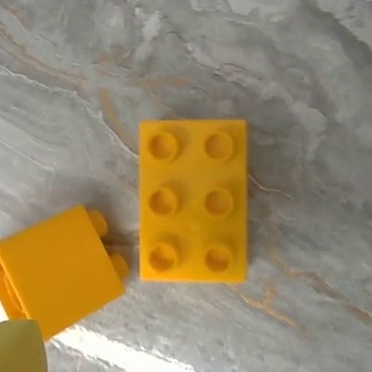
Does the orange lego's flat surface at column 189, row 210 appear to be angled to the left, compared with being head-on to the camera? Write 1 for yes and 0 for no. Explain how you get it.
Normal (right, down, forward): [-0.15, 0.09, -0.98]
Result: 1
